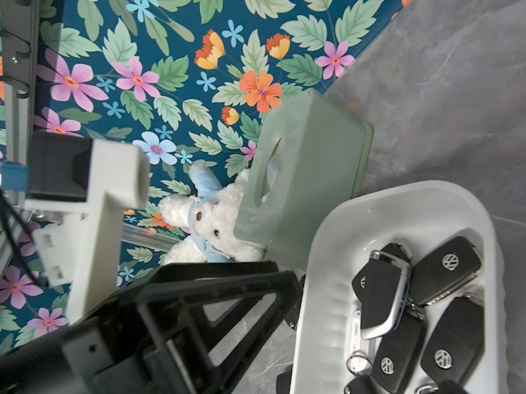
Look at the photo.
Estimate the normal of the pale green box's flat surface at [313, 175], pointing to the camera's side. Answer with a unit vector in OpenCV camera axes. [0.43, 0.05, -0.90]
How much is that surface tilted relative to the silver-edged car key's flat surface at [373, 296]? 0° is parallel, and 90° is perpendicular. 89°
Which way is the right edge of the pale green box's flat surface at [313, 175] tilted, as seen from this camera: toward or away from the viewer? away from the viewer
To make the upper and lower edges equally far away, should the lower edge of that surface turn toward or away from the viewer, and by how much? 0°
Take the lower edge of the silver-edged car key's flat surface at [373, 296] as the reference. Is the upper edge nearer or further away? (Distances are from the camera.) further away
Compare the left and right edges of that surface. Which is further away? the left edge
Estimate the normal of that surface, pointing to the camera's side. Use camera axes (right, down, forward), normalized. [-0.80, -0.42, -0.43]
